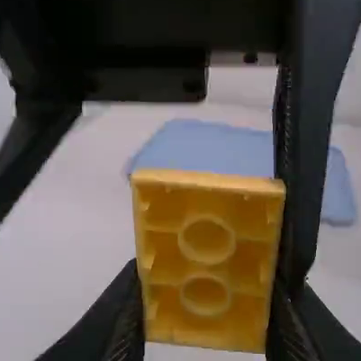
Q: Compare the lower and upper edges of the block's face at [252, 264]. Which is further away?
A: lower
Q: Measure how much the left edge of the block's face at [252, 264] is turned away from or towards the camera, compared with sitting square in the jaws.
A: 6° away
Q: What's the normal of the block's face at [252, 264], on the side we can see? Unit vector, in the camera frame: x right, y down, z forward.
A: [-0.16, 0.41, -0.90]
